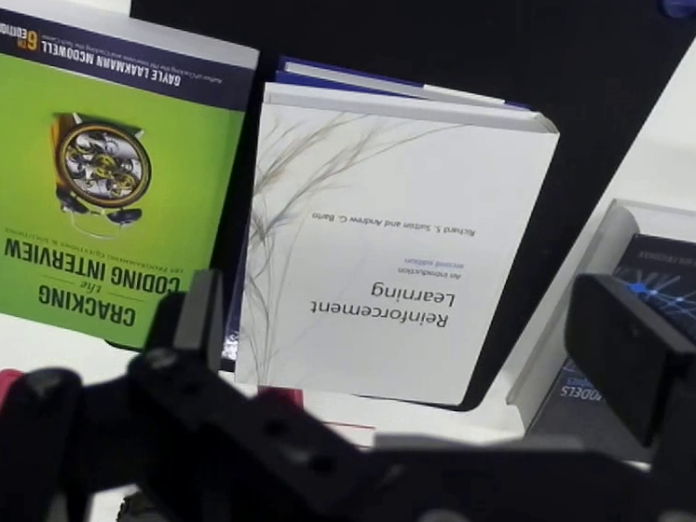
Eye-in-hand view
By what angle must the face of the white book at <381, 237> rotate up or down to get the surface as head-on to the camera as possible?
Turn it 33° up
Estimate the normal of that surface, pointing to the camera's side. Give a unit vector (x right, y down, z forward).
(0.06, 0.57, -0.82)
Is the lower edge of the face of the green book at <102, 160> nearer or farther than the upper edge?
Farther
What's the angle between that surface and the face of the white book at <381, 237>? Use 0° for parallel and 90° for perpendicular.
2°
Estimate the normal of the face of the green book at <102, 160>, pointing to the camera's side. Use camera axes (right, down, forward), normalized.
(0.03, 0.58, -0.82)
